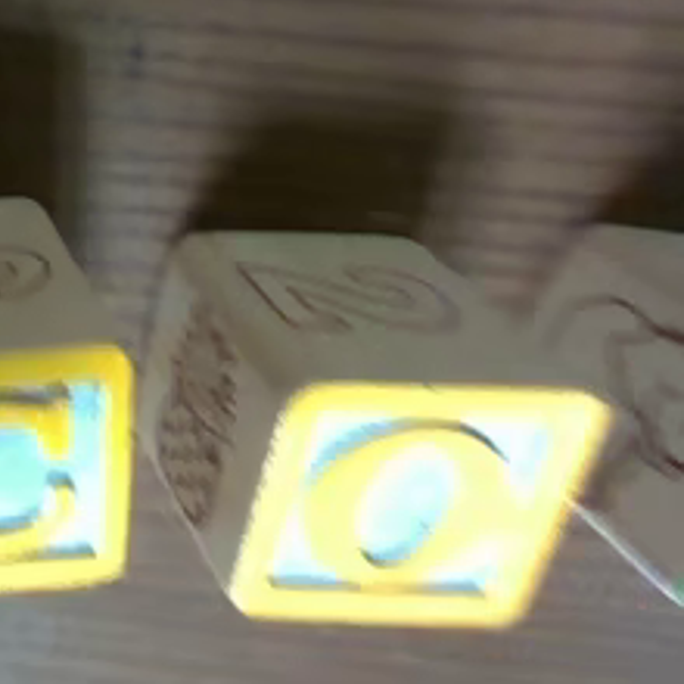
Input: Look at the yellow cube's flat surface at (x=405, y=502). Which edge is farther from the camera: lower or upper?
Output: lower
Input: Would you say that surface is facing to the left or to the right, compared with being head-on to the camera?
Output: right
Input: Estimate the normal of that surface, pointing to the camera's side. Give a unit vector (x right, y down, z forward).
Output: (0.45, 0.53, -0.72)
